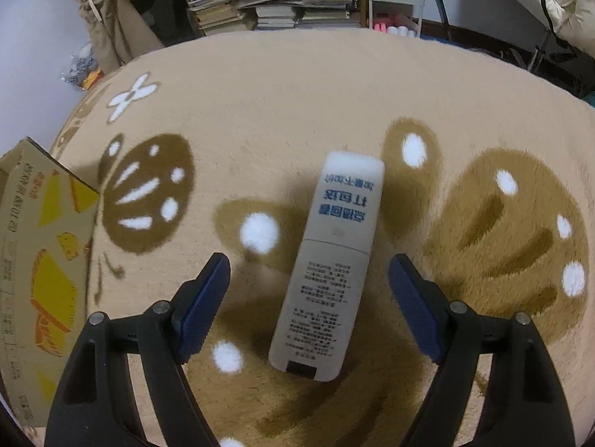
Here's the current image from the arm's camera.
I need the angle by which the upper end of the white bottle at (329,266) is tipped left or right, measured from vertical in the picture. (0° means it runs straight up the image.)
right by 14°
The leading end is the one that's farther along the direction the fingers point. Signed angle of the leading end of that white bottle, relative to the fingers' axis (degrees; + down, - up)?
-55
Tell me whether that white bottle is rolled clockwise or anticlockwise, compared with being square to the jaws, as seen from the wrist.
clockwise
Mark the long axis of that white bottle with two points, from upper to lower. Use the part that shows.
(354,153) and (299,376)
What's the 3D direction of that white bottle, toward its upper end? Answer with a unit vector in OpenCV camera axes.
[0.26, -0.95, 0.20]
